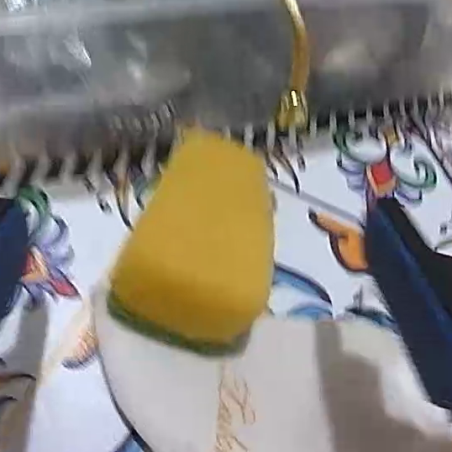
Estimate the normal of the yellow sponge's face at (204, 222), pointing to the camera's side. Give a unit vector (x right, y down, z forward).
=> (0.14, -0.66, -0.74)
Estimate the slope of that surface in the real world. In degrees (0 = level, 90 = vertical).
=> 16°
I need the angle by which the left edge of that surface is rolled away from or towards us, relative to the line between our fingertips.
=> towards by 6°
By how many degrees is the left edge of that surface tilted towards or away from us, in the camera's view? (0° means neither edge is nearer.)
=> towards by 9°
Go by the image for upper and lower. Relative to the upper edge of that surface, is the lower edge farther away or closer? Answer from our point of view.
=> closer
